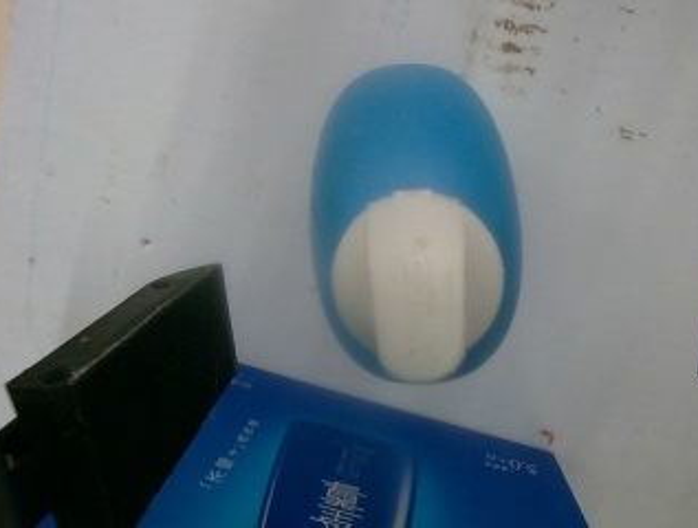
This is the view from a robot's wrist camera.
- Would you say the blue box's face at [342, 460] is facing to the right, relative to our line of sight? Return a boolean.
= True
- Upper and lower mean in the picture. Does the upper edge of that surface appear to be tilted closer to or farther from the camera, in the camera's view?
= Farther from the camera
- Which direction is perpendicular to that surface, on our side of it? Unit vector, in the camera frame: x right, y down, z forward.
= [0.27, -0.94, -0.20]
